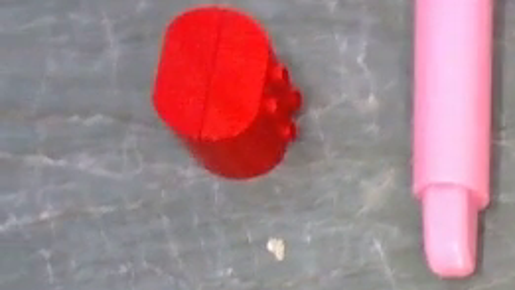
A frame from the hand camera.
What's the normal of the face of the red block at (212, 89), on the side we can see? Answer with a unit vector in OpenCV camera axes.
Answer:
(-0.29, -0.49, -0.82)
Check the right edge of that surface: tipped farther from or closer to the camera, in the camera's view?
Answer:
closer to the camera
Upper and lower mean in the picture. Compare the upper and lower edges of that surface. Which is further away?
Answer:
the upper edge
